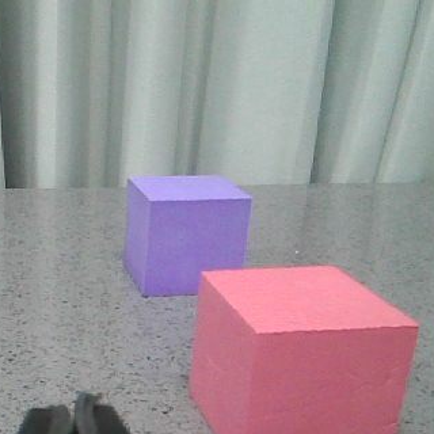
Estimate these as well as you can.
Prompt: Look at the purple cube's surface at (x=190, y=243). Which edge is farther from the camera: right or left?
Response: Right.

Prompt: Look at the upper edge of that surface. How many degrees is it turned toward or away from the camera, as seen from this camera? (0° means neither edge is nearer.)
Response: 20° toward.

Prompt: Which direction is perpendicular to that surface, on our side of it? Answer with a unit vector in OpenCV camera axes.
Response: [0.31, 0.29, -0.91]

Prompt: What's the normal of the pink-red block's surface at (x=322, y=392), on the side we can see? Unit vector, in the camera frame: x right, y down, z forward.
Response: [0.31, 0.28, -0.91]

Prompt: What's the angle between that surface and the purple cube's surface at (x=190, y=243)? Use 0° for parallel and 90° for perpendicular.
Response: 1°.

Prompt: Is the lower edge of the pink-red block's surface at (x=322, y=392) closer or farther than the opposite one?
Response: Farther.

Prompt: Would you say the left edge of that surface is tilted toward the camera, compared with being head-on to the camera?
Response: Yes.

